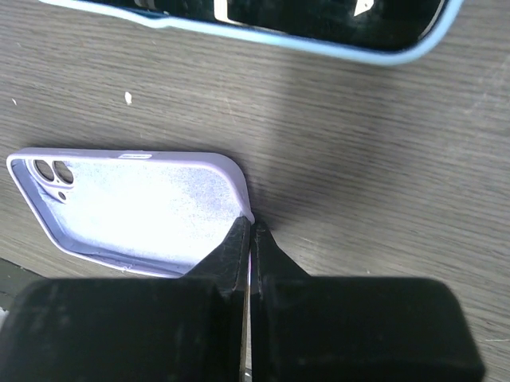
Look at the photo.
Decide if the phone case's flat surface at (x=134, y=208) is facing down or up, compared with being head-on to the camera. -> down
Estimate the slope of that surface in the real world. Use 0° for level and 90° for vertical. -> 1 deg
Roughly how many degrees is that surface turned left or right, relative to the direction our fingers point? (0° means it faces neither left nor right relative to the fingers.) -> 21 deg left
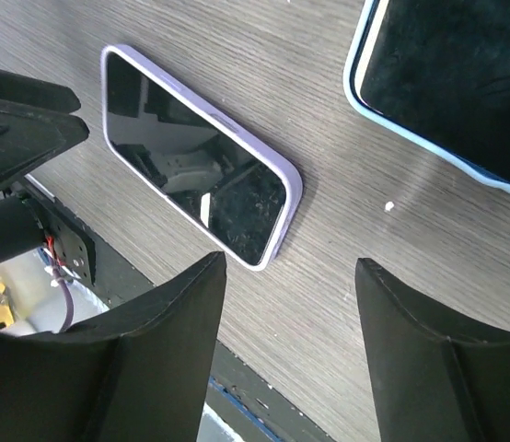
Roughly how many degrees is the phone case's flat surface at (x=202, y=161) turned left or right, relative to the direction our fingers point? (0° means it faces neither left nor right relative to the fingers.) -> 36 deg left
